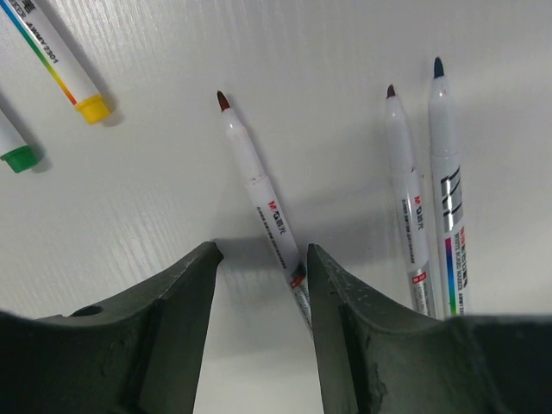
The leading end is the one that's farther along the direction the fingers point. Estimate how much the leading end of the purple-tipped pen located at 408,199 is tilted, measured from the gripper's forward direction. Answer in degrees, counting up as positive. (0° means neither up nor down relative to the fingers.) 59
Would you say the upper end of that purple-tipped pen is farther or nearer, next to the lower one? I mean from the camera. nearer
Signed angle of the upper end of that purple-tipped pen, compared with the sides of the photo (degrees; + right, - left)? -8
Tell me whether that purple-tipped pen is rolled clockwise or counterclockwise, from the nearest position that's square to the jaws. counterclockwise
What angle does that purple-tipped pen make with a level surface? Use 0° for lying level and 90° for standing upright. 3°
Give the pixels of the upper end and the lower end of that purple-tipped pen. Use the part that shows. 391,84 and 424,317
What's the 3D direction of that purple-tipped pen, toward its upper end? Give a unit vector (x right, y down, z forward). (-0.25, -0.92, -0.30)
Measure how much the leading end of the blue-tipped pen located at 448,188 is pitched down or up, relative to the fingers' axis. up by 59°
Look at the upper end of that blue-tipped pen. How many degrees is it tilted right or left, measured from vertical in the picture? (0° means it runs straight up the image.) left by 5°
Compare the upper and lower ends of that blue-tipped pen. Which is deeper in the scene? the lower end
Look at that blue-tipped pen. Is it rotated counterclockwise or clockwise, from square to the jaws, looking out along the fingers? counterclockwise
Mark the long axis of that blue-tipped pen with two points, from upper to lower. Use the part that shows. 437,57 and 458,317
